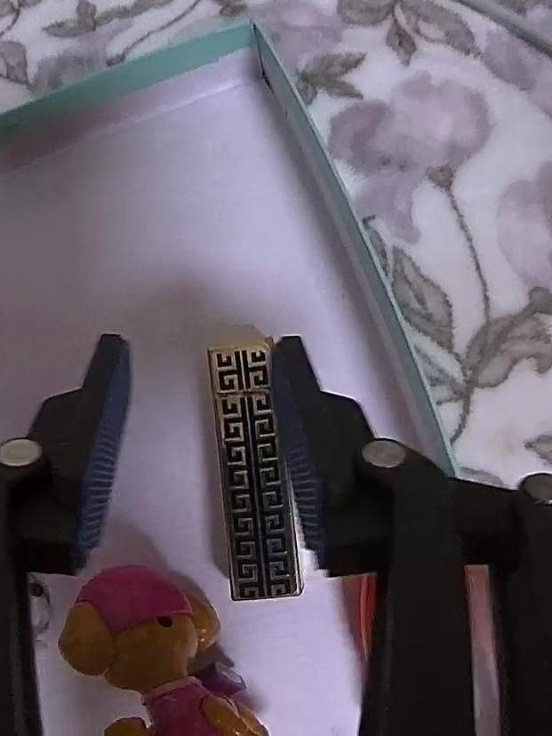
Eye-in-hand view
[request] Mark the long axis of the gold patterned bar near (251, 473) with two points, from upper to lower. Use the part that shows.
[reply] (235, 344) and (267, 601)
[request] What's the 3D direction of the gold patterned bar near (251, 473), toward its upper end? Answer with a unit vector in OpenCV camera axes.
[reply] (-0.15, -0.98, 0.16)
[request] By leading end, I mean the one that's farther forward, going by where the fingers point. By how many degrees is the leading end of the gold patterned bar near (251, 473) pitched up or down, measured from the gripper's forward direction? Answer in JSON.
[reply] {"direction": "up", "degrees": 48}
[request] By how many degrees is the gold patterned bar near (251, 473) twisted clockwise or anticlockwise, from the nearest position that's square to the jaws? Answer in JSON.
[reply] {"direction": "anticlockwise", "degrees": 8}
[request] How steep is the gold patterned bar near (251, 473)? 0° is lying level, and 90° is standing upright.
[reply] 1 degree.
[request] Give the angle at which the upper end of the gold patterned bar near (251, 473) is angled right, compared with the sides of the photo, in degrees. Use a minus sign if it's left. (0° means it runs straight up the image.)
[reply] -7
